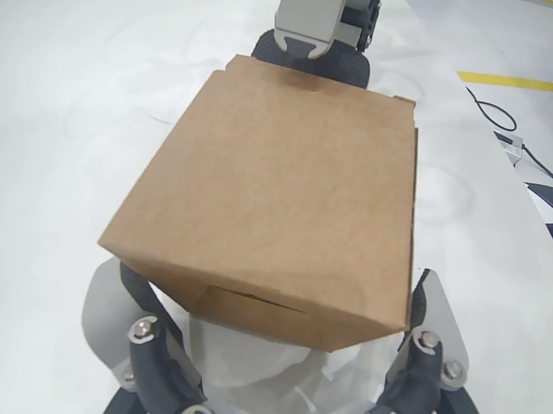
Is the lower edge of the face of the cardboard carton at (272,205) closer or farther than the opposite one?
closer
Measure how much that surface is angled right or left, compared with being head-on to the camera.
right by 1°
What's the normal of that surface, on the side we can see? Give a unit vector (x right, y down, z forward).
[0.02, -0.59, -0.80]
